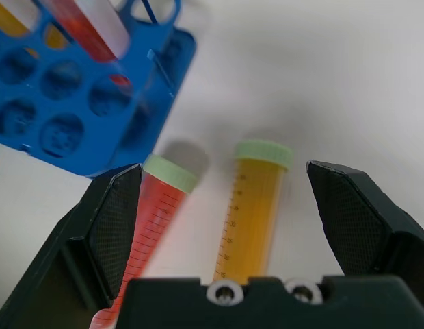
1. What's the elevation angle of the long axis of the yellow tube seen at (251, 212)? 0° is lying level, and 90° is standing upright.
5 degrees
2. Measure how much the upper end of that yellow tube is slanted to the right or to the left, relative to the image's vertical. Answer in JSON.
{"direction": "right", "degrees": 13}
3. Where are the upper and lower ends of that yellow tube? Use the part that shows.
(267, 141) and (235, 287)
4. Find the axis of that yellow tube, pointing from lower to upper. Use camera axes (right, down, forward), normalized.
[0.23, -0.97, 0.10]
